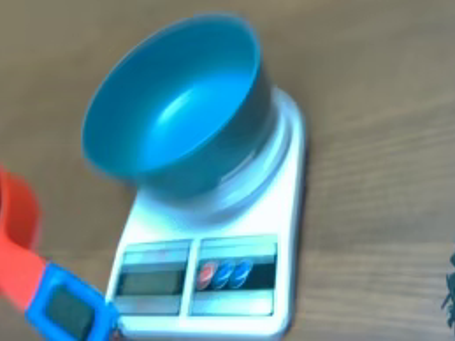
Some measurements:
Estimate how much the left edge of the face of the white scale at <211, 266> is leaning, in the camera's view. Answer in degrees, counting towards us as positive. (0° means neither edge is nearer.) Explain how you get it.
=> Normal (right, down, forward): (-0.47, -0.48, -0.74)
Result: -31
